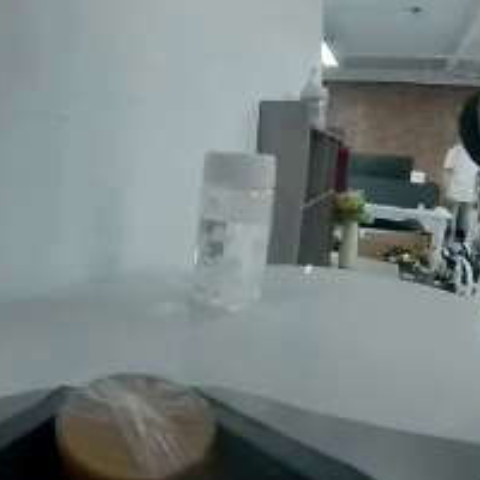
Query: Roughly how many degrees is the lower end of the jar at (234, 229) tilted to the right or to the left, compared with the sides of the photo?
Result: Left by 8 deg
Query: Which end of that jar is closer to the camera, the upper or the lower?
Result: Upper
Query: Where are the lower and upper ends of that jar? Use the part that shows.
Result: (222, 306) and (244, 152)
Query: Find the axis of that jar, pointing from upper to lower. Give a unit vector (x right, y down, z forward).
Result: x=-0.14, y=0.95, z=0.27
